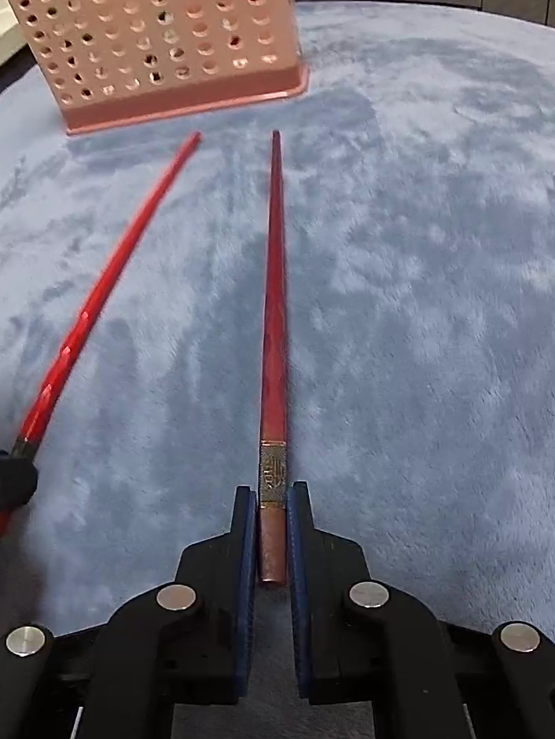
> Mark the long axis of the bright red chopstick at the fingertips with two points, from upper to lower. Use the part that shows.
(277, 131) and (272, 583)
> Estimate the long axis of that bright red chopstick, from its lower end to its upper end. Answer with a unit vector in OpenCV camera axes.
[0.01, -0.81, 0.59]
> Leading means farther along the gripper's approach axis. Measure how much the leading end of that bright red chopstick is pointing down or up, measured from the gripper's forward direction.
41 deg up.
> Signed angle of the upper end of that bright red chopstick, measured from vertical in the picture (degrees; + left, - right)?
-1
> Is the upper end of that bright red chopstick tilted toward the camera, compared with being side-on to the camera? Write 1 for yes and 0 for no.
0
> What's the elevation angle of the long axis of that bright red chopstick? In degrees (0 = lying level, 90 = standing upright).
4 deg.
